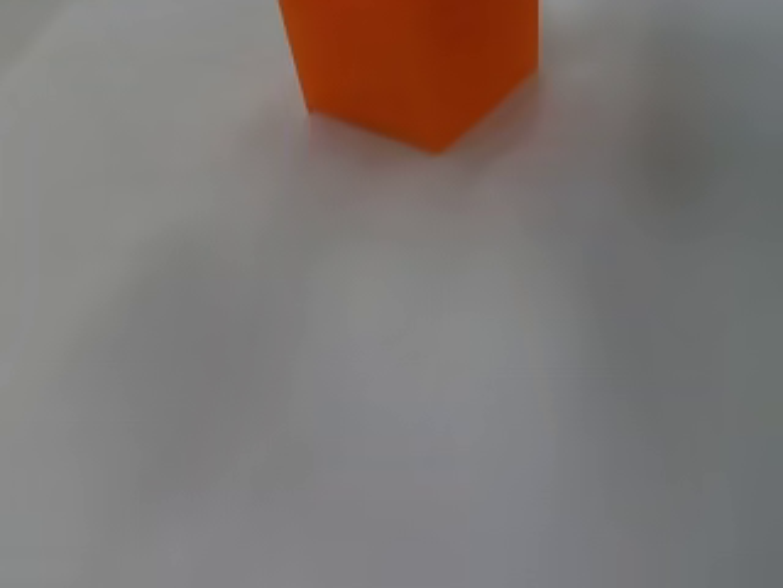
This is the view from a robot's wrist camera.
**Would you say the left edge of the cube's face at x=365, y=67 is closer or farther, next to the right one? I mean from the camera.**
farther

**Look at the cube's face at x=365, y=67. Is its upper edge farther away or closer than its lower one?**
closer

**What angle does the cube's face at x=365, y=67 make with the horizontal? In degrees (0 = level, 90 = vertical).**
89°

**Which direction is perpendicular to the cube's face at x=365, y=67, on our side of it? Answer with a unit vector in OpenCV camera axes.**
x=-0.58, y=0.64, z=-0.50

